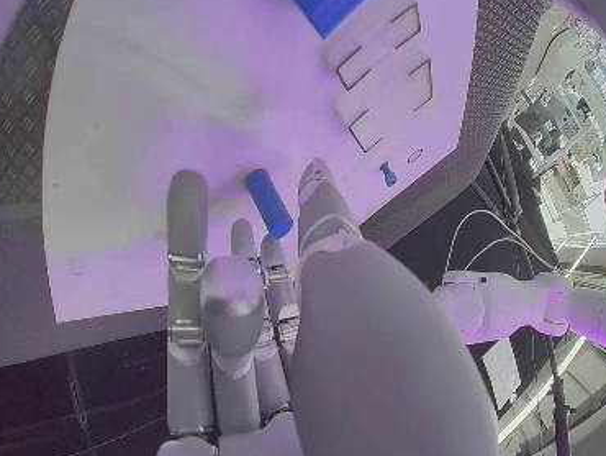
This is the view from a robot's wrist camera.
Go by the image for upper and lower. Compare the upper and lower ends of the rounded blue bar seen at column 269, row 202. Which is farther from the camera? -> upper
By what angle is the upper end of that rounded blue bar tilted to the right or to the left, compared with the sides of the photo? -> left by 27 deg
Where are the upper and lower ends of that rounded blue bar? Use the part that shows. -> column 253, row 171 and column 285, row 233
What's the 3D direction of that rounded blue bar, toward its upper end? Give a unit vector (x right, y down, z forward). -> x=-0.51, y=-0.73, z=0.45
